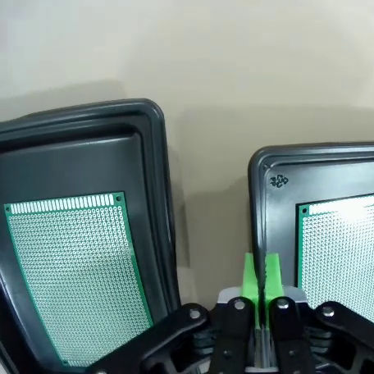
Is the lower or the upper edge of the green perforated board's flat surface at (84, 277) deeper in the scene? Lower
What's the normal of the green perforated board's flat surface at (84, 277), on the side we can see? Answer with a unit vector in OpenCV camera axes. [0.02, 0.20, -0.98]
